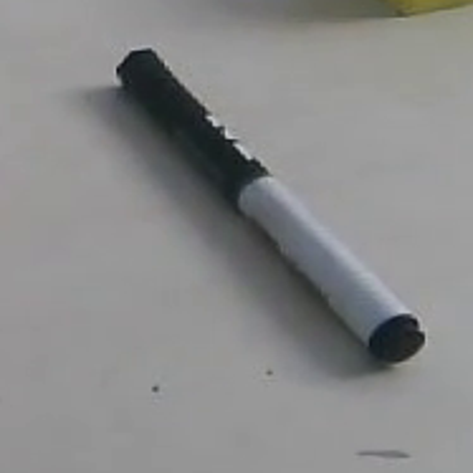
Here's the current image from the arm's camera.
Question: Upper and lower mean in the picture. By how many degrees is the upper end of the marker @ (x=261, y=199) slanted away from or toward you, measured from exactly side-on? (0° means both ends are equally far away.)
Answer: away by 40°

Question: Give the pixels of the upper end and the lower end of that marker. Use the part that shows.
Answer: (x=125, y=57) and (x=412, y=355)

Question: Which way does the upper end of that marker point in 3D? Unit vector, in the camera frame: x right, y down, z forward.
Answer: x=-0.50, y=-0.60, z=0.63

